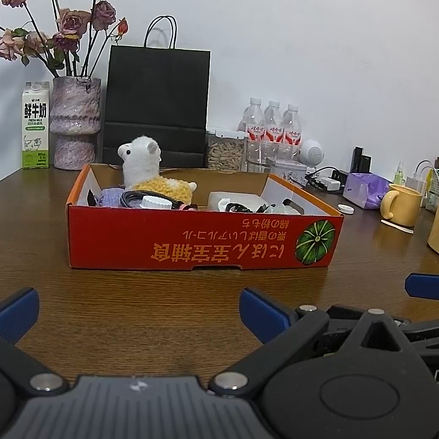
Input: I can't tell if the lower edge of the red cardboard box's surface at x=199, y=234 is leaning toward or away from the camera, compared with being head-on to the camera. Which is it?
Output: Away from the camera.
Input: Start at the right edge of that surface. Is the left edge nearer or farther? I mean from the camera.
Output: Nearer.
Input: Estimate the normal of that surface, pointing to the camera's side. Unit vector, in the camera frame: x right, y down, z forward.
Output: (0.29, 0.40, -0.87)
